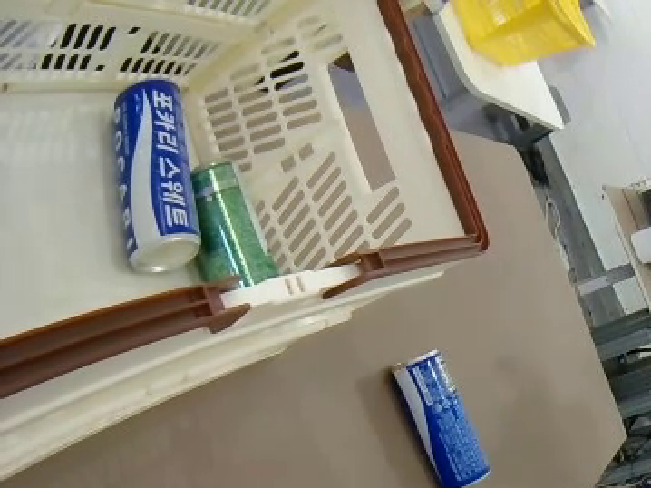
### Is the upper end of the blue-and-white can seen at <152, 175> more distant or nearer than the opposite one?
More distant.

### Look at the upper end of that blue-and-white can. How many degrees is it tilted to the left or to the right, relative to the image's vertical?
7 deg to the left.

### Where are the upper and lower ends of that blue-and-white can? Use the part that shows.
<144, 81> and <166, 270>

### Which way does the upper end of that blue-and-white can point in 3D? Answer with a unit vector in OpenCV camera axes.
x=-0.24, y=-0.92, z=0.30

